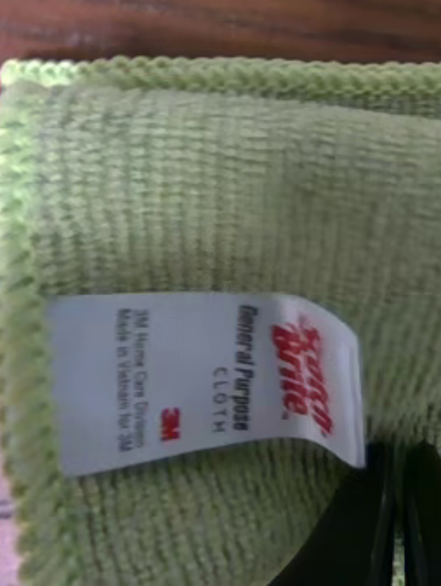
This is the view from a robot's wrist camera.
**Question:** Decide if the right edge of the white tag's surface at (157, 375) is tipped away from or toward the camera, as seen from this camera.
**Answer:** Toward the camera.

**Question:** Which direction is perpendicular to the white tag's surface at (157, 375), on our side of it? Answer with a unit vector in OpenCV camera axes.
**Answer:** [-0.14, 0.07, -0.99]

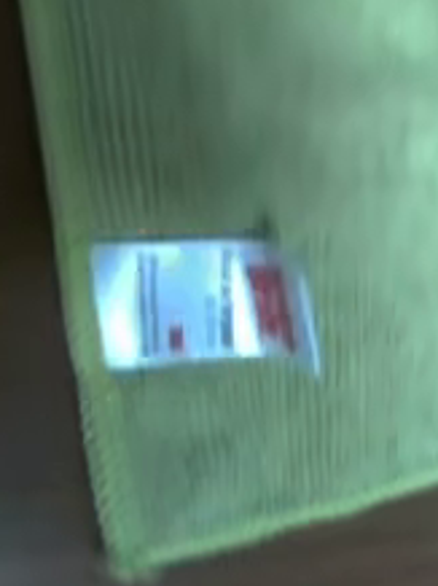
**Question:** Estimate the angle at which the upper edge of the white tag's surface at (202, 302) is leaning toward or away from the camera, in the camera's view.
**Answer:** Toward the camera by 6°.

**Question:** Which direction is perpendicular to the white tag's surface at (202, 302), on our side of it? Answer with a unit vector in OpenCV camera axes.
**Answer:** [0.41, 0.09, -0.91]

